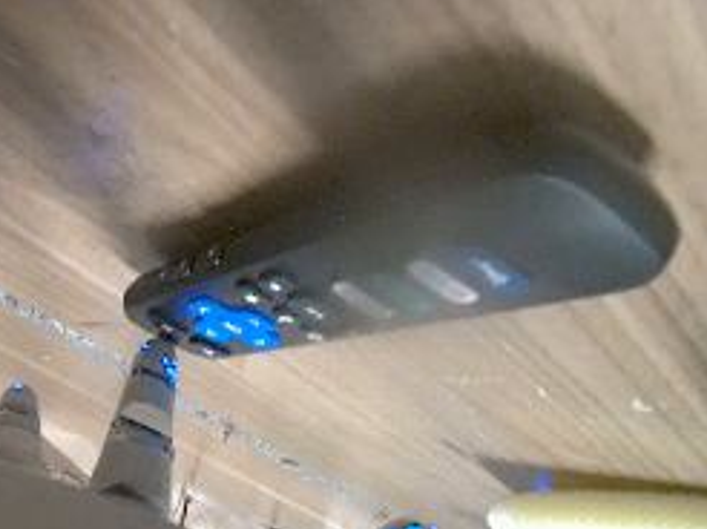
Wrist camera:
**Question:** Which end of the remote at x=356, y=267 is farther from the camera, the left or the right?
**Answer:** Left

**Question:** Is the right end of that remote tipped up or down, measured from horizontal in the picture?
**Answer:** Up

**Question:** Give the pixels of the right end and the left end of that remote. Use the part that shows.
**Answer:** x=668, y=189 and x=127, y=324

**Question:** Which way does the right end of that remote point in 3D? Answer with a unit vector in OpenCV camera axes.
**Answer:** x=0.76, y=-0.19, z=-0.62

